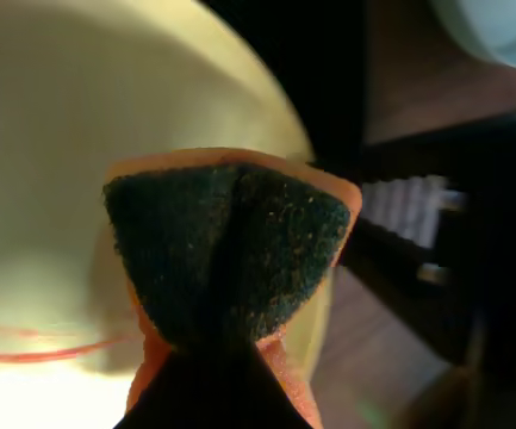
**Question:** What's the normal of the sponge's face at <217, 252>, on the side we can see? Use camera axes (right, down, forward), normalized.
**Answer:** [0.13, 0.01, -0.99]

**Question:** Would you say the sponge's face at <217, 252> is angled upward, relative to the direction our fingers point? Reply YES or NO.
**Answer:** YES

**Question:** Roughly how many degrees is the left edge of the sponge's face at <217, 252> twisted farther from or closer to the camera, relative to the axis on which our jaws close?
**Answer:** 1 degree closer

